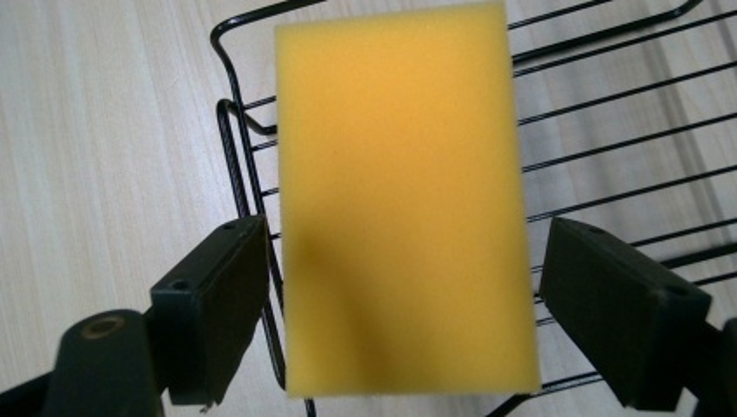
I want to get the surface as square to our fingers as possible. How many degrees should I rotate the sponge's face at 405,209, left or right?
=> turn it 5 degrees right
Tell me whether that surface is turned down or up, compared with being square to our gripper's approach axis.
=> up
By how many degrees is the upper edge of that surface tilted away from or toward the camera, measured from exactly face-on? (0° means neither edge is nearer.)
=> 5 degrees away from the camera
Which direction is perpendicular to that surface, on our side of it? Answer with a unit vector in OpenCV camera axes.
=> x=-0.08, y=-0.08, z=-0.99
